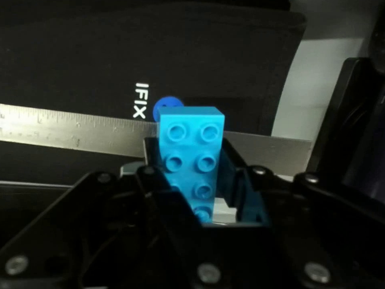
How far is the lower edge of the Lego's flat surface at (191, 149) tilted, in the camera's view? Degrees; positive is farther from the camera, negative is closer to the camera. 16
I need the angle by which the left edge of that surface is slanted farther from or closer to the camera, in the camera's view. Closer to the camera by 14°
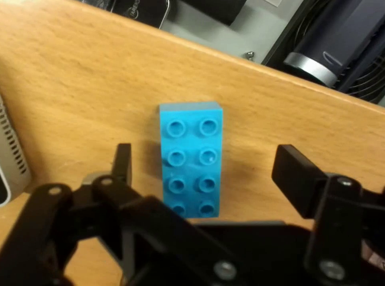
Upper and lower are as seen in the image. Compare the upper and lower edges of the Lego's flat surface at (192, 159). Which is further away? The lower edge
